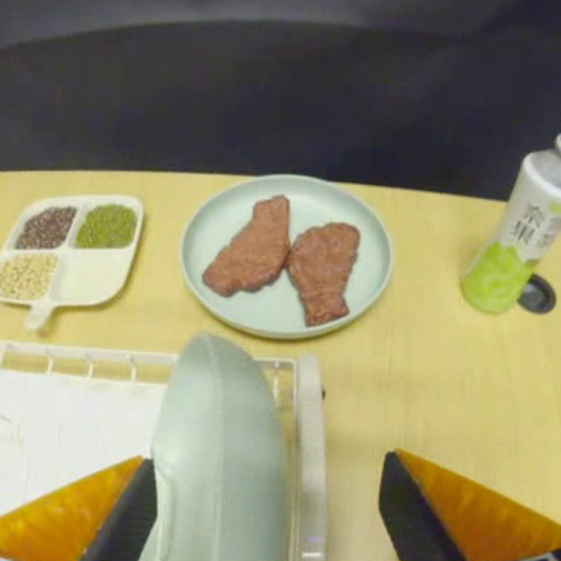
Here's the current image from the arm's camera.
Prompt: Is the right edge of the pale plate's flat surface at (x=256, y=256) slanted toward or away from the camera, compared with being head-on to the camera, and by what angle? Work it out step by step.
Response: Normal (right, down, forward): x=-0.01, y=-0.61, z=-0.79
Result: Toward by 4°

